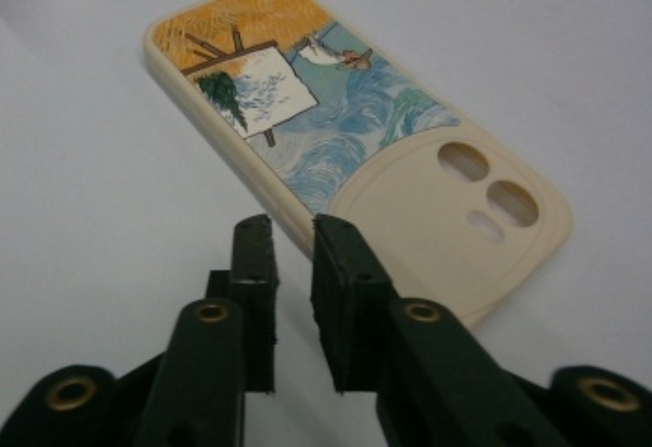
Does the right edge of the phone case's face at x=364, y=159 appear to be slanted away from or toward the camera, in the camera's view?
Away
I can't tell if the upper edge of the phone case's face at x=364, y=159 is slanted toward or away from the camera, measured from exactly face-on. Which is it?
Away
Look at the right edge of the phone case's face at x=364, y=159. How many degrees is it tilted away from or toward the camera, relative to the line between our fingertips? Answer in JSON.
{"direction": "away", "degrees": 1}
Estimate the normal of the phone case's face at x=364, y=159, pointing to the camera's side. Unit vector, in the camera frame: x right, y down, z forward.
[0.17, -0.45, -0.88]
